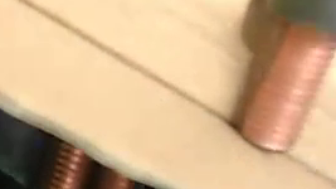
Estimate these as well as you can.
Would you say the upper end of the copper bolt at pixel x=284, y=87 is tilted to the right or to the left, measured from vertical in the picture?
To the right

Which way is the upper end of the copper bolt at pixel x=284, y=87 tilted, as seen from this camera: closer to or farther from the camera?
Closer to the camera

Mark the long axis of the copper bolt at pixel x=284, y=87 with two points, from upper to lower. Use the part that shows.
x=305, y=24 and x=263, y=148

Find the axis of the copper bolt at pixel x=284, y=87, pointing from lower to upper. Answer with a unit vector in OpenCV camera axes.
x=0.25, y=-0.94, z=-0.24

